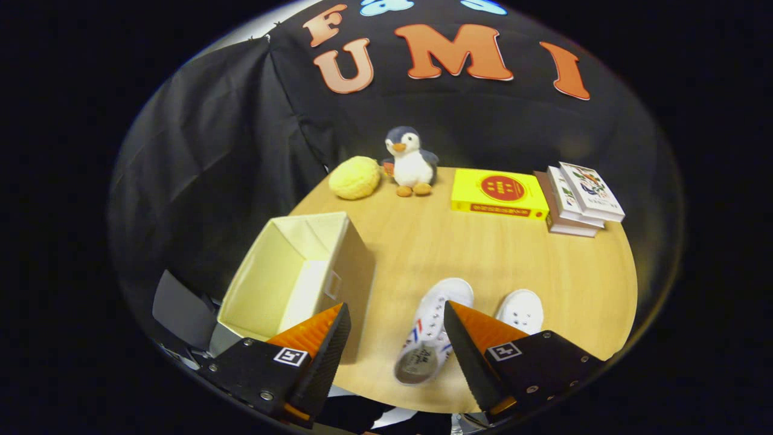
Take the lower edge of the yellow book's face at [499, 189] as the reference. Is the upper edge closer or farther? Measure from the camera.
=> farther
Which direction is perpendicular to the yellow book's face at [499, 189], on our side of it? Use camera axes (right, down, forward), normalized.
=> [-0.22, -0.70, -0.68]
